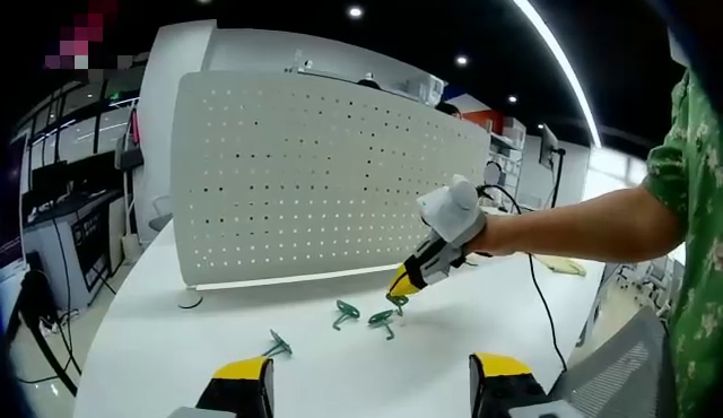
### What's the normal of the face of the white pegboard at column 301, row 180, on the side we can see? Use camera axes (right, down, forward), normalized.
(0.45, 0.24, -0.86)

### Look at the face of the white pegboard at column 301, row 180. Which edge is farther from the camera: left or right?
Right.

